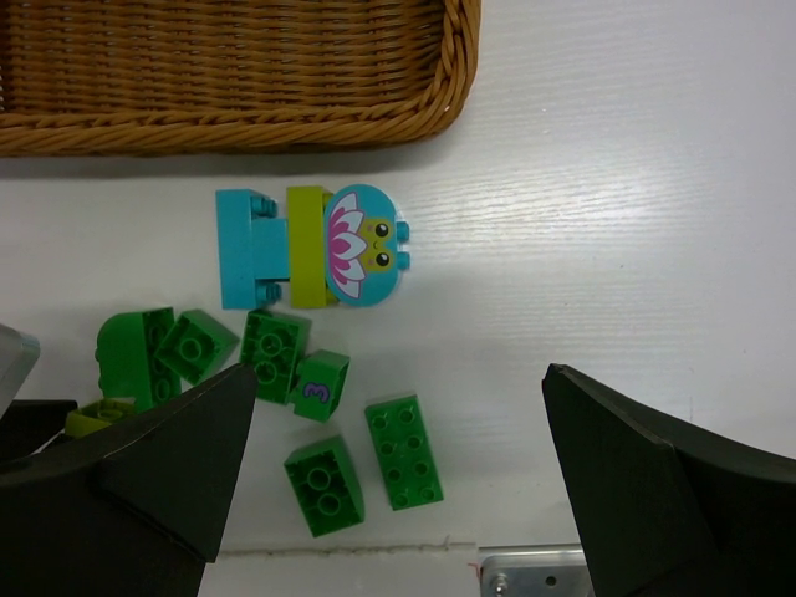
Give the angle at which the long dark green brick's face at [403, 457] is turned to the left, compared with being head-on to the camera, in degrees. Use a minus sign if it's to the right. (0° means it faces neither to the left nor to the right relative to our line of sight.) 6
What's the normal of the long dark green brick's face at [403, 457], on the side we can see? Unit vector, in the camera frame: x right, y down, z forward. x=-0.11, y=0.05, z=-0.99
